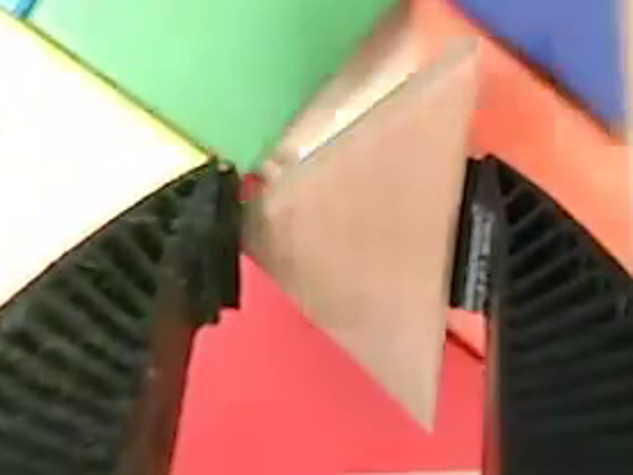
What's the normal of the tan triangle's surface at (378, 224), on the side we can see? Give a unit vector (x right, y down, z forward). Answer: (-0.01, 0.48, -0.88)
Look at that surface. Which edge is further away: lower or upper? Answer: lower
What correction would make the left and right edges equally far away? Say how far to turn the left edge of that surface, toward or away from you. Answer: turn it 3 deg away from me
